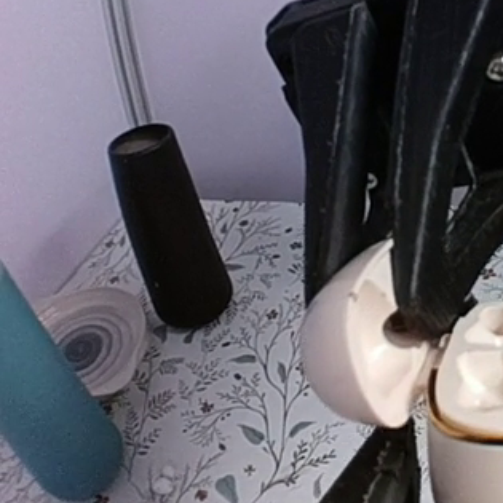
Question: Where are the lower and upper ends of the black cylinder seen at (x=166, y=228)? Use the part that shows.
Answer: (x=205, y=324) and (x=133, y=129)

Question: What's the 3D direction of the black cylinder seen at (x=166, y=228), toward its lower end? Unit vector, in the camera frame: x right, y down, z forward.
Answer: x=0.26, y=0.81, z=0.53

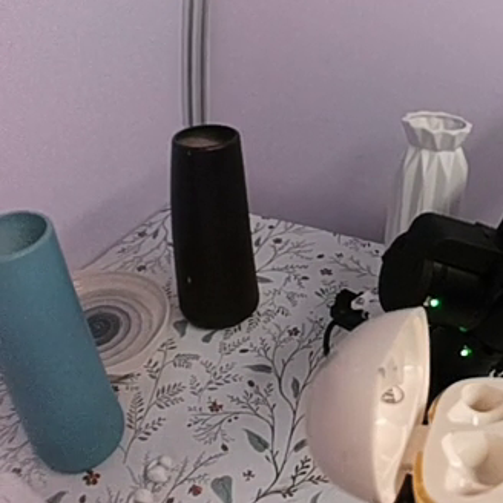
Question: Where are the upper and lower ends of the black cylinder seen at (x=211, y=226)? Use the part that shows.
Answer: (x=205, y=125) and (x=223, y=327)

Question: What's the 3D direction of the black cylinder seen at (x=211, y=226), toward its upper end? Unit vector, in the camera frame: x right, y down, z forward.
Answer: x=-0.06, y=-0.87, z=-0.48

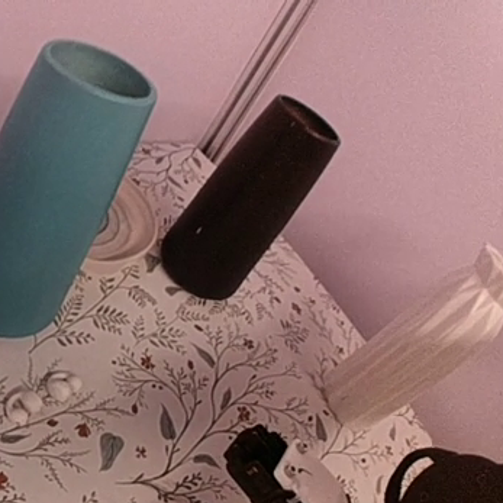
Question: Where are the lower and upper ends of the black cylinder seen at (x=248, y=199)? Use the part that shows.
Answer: (x=180, y=286) and (x=313, y=111)

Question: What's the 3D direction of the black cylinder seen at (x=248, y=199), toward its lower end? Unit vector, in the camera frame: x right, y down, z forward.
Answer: x=-0.59, y=0.68, z=0.44

